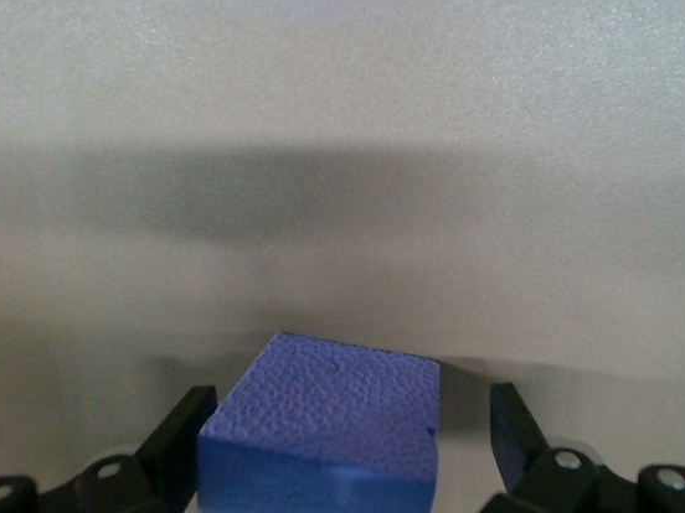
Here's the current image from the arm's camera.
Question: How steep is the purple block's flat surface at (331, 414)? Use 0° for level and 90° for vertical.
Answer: 87 degrees

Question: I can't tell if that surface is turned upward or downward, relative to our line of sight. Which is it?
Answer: up

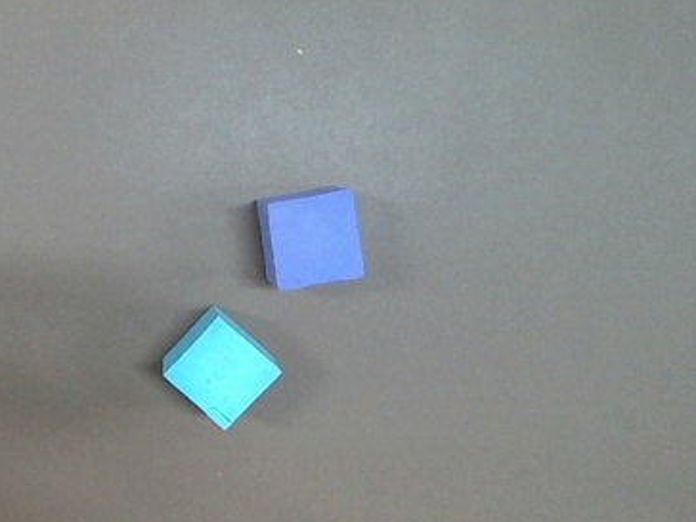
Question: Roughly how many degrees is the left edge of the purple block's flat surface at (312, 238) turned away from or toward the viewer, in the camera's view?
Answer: 11 degrees toward

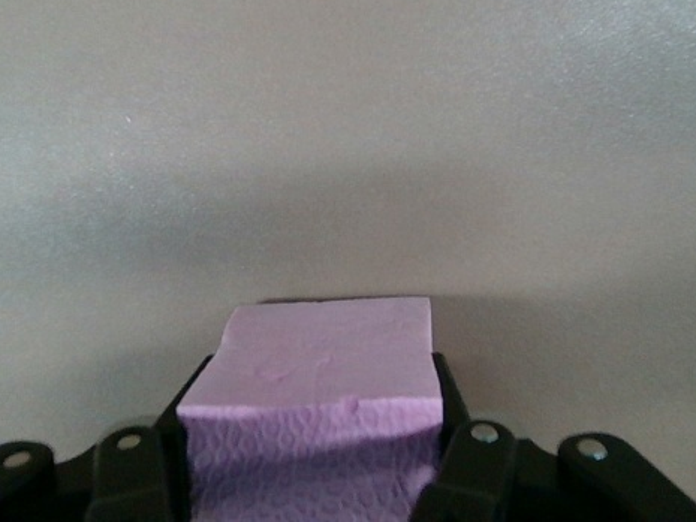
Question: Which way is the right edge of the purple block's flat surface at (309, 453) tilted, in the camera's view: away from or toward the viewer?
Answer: toward

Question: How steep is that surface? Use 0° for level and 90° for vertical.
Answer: 7 degrees

